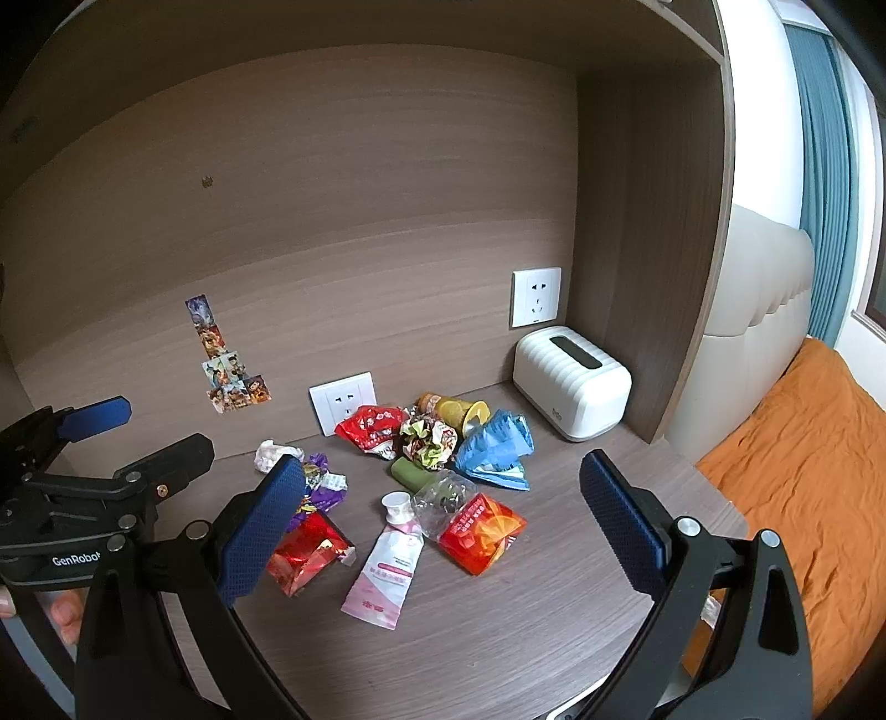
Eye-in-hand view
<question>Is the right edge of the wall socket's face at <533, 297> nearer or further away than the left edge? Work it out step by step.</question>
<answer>Normal (right, down, forward): x=0.36, y=0.47, z=-0.81
Result: Further away.</answer>
